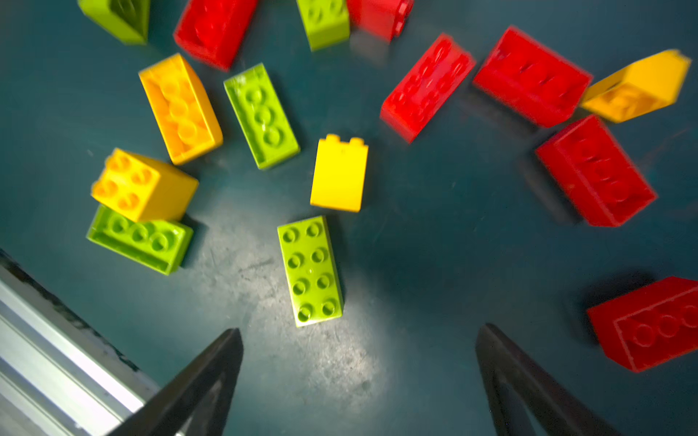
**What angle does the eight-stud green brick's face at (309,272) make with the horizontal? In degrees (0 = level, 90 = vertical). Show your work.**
Normal (right, down, forward): (-0.01, -0.05, -1.00)
Up: (-0.03, 0.00, -1.00)
Result: 3 degrees

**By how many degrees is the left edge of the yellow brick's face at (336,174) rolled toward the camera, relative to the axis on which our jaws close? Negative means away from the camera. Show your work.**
Normal (right, down, forward): (-0.05, 0.01, -1.00)
Line between the fingertips: (1.00, 0.00, 0.01)
Result: -3

